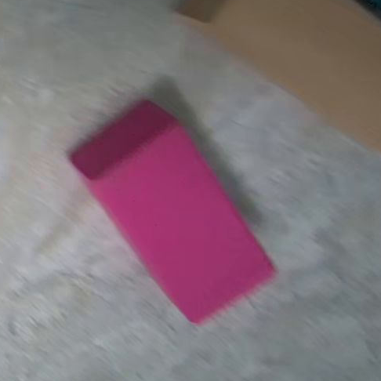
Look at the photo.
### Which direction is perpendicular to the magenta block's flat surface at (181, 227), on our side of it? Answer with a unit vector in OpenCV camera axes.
(0.56, 0.47, -0.68)

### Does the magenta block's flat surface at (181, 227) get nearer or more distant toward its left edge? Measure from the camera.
Nearer

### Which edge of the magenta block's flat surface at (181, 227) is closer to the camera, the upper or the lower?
Upper

